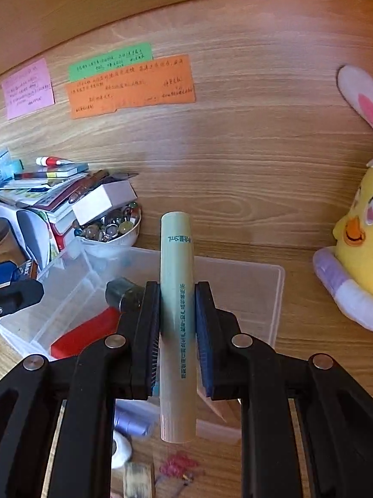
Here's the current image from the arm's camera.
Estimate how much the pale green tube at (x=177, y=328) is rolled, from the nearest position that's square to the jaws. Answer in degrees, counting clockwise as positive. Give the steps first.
Ends: upper (x=175, y=211); lower (x=179, y=443)
Axis, lower to upper (right, down, forward): x=-0.03, y=-0.95, z=0.30
Fingers: x=-0.05, y=-0.34, z=0.94
Result: -1
